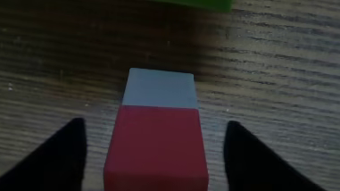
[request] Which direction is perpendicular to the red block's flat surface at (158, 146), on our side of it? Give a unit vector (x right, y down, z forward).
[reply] [0.12, -0.81, -0.57]
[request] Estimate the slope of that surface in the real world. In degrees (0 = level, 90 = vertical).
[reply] 88 degrees
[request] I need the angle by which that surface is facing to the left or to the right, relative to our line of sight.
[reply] 8 degrees right
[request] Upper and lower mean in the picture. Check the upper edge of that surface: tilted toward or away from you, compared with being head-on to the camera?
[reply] Away
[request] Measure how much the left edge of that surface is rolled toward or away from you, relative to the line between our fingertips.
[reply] 6 degrees toward
